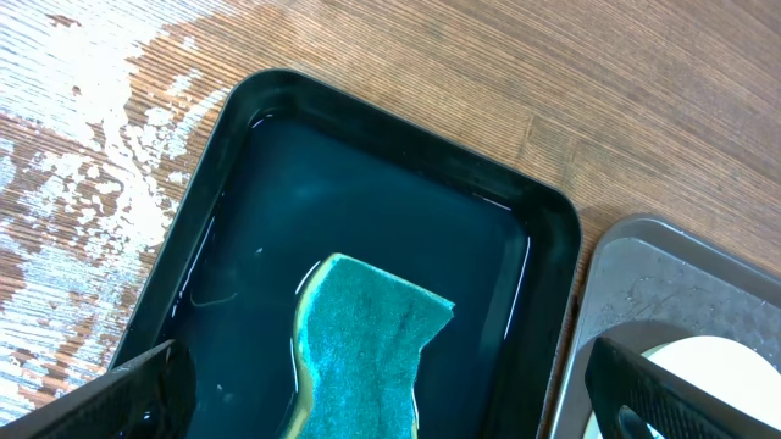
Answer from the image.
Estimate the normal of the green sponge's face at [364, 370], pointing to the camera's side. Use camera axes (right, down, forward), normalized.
(0.34, -0.09, -0.93)
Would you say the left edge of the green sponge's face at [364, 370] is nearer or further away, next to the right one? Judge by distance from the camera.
nearer
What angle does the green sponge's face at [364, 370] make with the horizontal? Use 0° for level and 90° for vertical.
5°
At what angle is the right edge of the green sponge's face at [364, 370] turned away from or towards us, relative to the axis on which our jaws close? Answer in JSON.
{"direction": "away", "degrees": 20}
